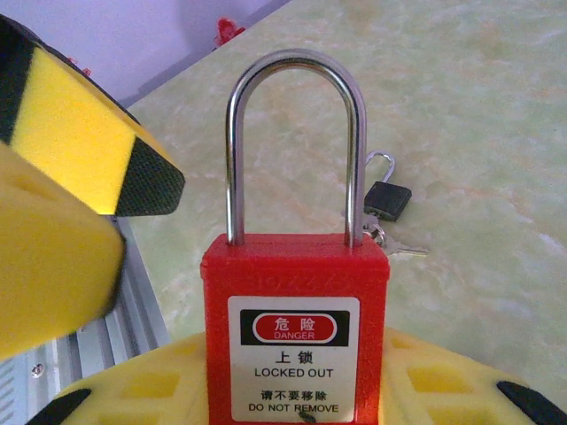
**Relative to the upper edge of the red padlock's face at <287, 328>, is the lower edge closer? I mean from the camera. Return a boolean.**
False

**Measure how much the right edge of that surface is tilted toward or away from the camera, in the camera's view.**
2° toward.

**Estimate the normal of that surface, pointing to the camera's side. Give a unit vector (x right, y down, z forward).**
(-0.04, 0.16, -0.99)

